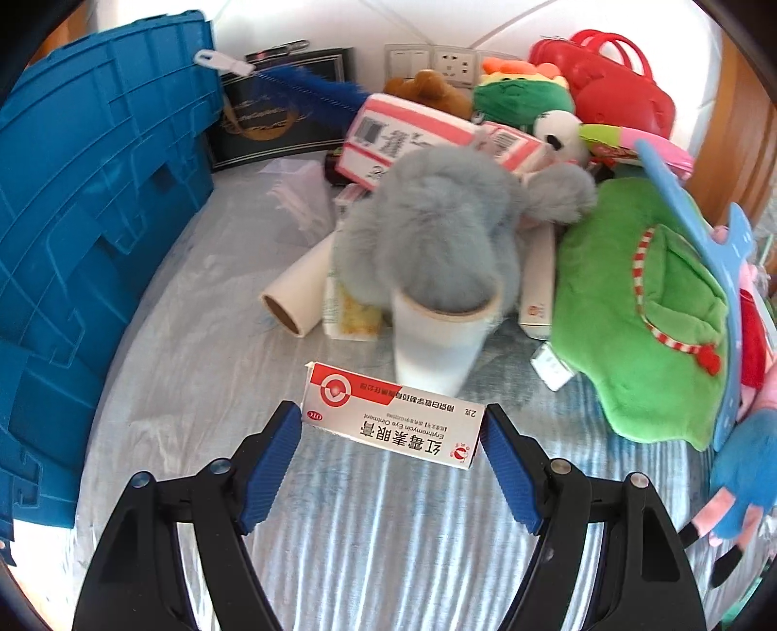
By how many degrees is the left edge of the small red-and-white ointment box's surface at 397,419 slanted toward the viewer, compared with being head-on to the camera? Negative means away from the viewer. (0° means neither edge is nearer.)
-6

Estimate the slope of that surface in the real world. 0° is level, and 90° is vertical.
21°

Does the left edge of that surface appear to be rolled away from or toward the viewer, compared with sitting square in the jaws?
away

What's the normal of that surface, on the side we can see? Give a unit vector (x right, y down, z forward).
[-0.13, -0.28, -0.95]

